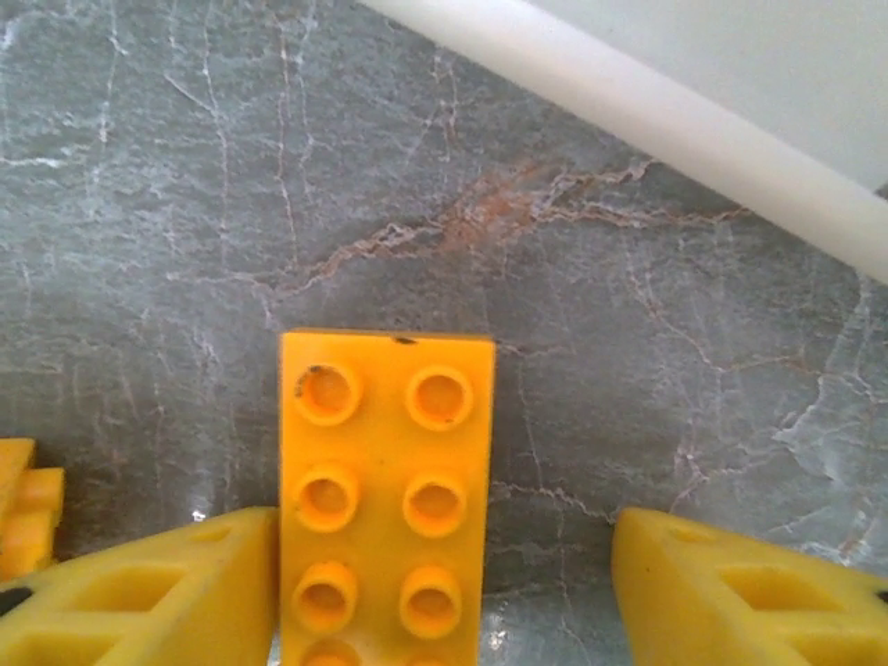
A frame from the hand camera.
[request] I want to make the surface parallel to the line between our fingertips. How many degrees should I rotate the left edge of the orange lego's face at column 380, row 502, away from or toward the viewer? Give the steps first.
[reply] Normal (right, down, forward): x=0.00, y=0.11, z=-0.99
Line between the fingertips: x=1.00, y=0.00, z=-0.01
Result: turn it 1 degree away from the viewer
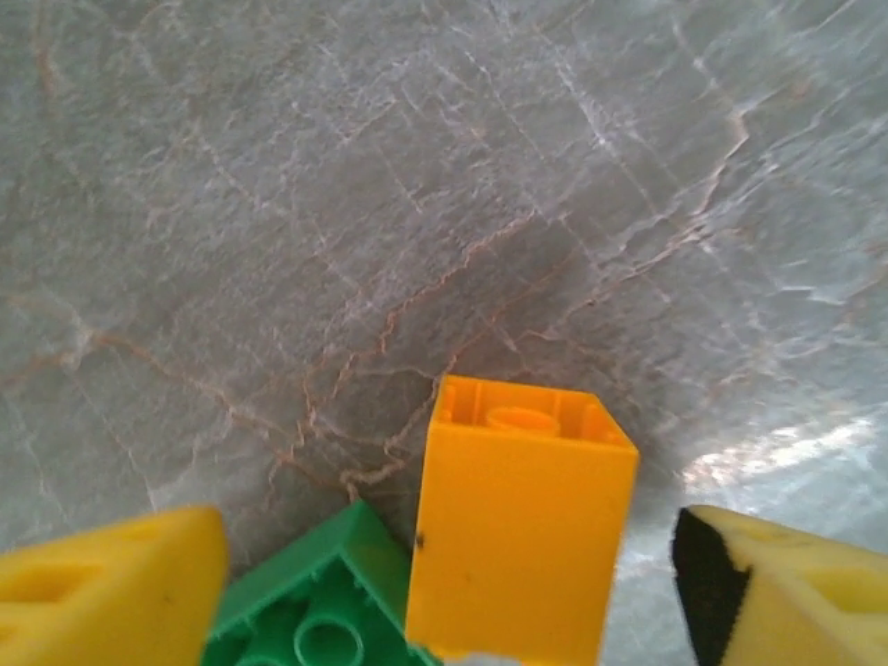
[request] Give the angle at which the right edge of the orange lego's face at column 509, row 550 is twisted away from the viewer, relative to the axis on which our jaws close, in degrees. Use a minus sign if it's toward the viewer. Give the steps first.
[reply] Normal (right, down, forward): x=-0.06, y=0.16, z=-0.98
Line between the fingertips: x=1.00, y=-0.02, z=-0.01
Result: -3
